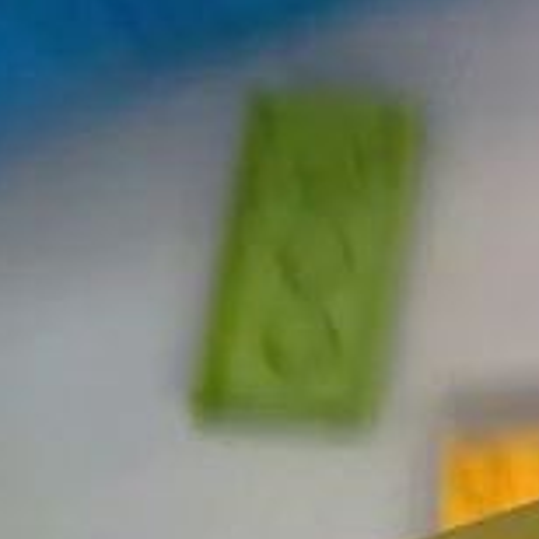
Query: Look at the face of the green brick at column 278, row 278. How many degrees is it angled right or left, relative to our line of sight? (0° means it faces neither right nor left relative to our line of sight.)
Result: Left by 13 deg
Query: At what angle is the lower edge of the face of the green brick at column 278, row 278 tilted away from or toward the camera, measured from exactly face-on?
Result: Toward the camera by 4 deg
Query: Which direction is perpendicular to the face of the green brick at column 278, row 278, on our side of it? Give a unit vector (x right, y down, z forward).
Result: x=-0.23, y=-0.07, z=-0.97
